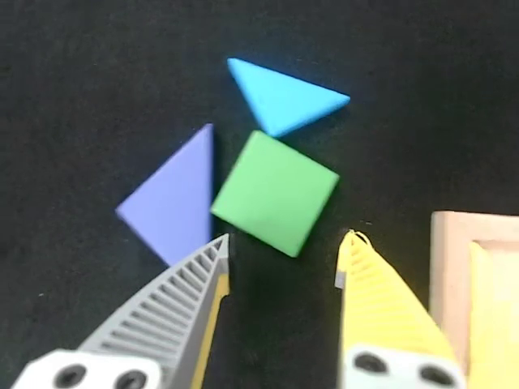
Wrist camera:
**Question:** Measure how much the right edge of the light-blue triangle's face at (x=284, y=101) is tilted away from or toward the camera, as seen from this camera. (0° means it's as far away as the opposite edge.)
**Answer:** Away by 6 deg.

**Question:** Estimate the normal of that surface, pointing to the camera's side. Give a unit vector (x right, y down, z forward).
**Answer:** [0.04, -0.05, -1.00]

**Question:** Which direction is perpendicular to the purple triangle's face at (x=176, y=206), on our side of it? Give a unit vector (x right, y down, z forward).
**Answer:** [0.05, -0.06, -1.00]

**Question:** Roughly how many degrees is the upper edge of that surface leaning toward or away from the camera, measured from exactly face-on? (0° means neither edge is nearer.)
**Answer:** Away by 2 deg.

